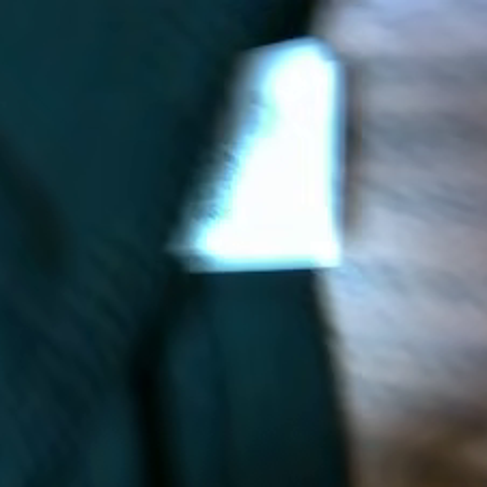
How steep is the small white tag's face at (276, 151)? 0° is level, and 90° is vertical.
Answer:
10°.
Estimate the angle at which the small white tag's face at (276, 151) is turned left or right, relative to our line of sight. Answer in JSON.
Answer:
{"direction": "left", "degrees": 1}
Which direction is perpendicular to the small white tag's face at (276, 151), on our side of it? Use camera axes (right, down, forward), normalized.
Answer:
x=-0.06, y=0.19, z=-0.98
